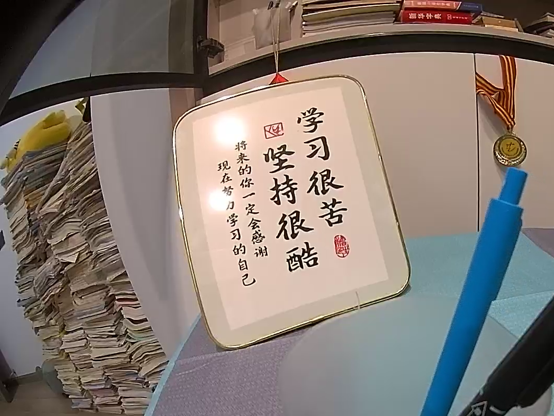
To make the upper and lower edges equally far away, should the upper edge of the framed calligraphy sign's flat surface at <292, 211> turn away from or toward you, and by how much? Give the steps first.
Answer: Normal (right, down, forward): (-0.06, -0.26, -0.96)
Result: turn it toward me by 14 deg
